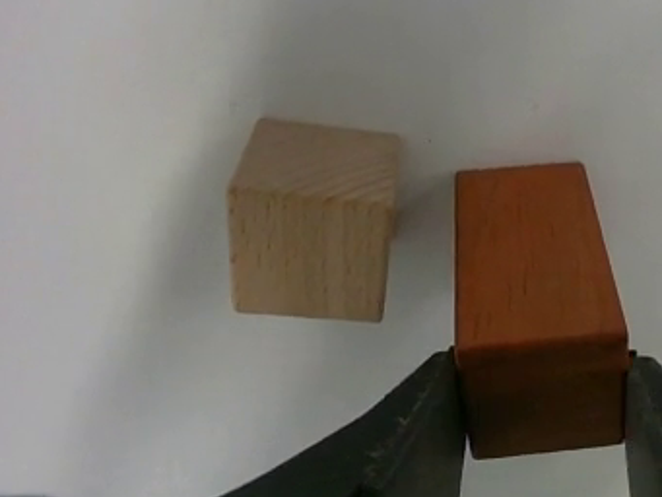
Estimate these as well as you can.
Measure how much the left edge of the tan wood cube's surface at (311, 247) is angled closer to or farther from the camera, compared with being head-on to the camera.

farther by 11 degrees

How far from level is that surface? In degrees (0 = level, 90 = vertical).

1 degree

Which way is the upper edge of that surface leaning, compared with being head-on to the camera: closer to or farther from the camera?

closer

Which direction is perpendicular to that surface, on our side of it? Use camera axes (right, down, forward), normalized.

x=-0.14, y=0.56, z=-0.82

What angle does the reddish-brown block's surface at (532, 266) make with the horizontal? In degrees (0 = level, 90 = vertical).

87 degrees

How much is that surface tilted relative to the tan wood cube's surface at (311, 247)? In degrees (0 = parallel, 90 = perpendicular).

87 degrees

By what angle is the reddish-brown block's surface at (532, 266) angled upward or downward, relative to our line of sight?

up by 51 degrees

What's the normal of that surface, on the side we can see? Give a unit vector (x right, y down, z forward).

x=-0.22, y=-0.79, z=-0.57

